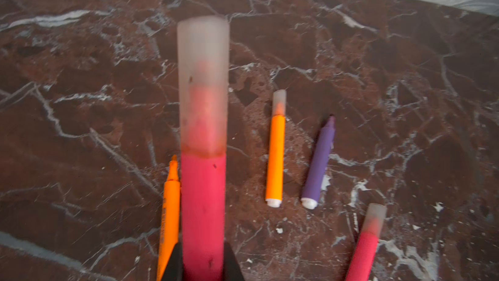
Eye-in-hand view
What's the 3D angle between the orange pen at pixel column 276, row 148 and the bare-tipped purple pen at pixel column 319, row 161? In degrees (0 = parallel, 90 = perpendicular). 16 degrees
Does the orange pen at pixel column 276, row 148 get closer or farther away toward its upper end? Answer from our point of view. Farther away
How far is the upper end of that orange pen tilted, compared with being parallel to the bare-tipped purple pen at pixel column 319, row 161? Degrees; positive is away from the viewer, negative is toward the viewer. -6
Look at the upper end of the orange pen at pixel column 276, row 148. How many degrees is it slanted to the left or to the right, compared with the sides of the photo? Right by 4 degrees
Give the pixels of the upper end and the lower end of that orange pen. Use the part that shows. column 280, row 89 and column 272, row 207
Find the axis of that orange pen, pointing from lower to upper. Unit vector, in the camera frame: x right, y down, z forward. [0.12, -0.88, 0.45]
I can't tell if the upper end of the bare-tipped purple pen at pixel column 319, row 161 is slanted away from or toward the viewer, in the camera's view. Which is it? Away
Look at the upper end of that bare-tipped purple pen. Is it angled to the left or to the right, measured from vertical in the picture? Right
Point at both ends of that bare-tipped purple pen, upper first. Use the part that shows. column 332, row 115 and column 306, row 208
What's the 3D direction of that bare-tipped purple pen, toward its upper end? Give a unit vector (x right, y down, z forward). [0.37, -0.77, 0.51]
